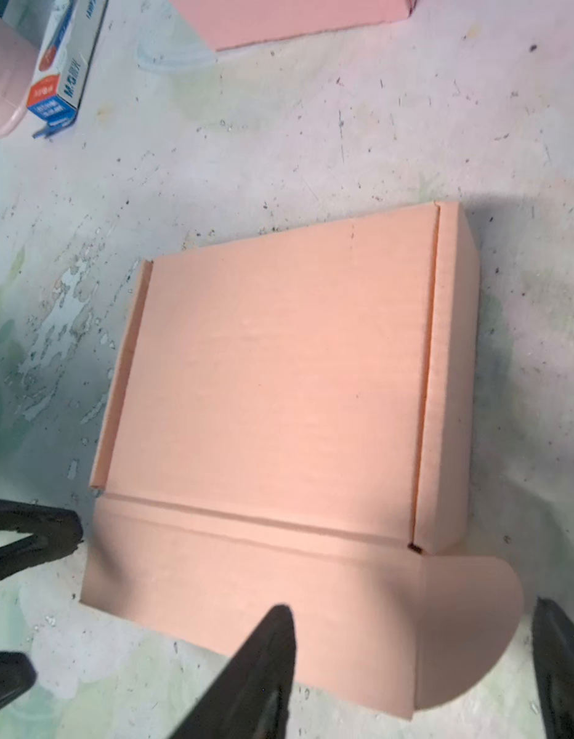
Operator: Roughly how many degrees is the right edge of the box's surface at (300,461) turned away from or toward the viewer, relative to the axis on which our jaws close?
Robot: toward the viewer by 24°
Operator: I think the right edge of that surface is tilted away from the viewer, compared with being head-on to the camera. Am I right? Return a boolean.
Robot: false
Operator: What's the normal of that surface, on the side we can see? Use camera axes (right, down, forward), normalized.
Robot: x=-0.63, y=-0.24, z=-0.74
